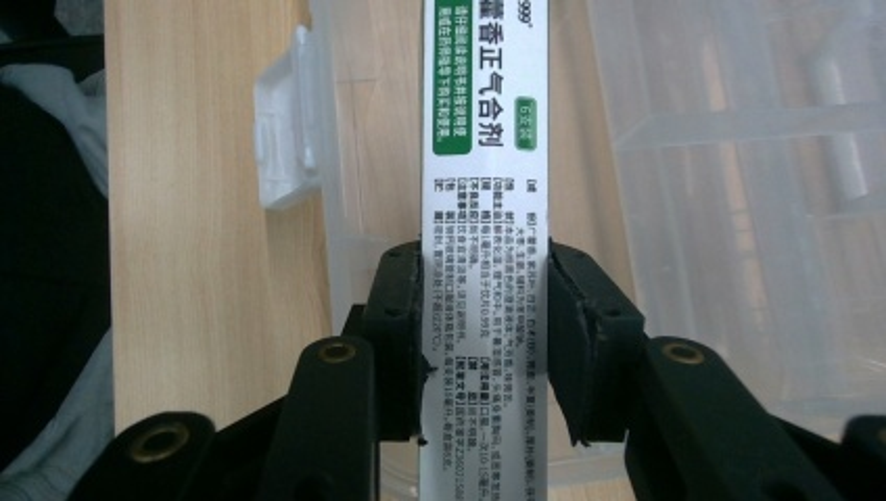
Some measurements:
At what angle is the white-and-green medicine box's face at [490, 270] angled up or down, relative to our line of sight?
0°.

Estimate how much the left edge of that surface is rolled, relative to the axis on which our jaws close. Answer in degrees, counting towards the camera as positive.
1

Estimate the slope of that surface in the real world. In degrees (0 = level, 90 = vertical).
7°.

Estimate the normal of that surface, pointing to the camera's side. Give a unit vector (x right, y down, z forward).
x=0.02, y=-0.03, z=-1.00

